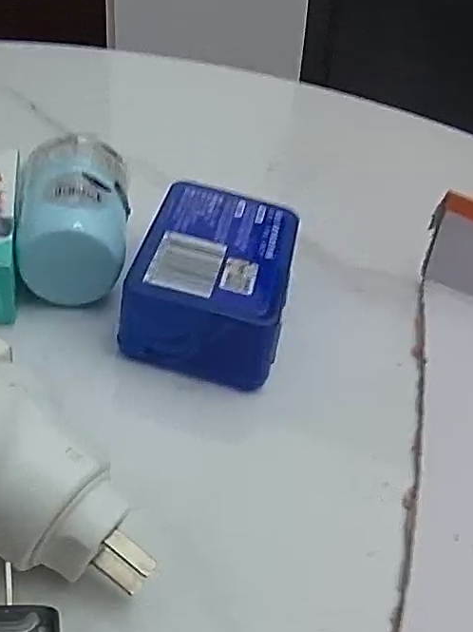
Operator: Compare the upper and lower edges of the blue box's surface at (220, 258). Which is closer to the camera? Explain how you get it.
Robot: Normal (right, down, forward): [0.18, -0.76, -0.63]
Result: The lower edge
